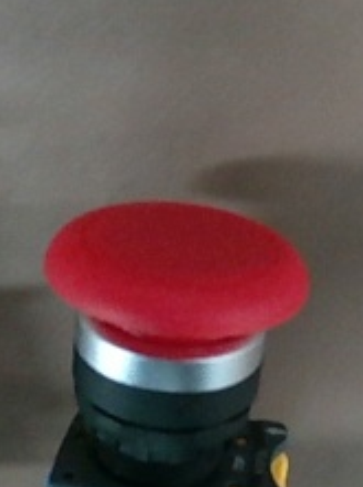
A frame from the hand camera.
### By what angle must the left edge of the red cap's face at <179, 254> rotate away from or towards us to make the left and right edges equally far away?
Turn it 6 deg away from us.

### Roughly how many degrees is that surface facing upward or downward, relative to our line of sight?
60 deg upward.

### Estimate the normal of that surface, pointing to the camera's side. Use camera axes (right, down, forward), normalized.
x=0.06, y=-0.87, z=-0.49

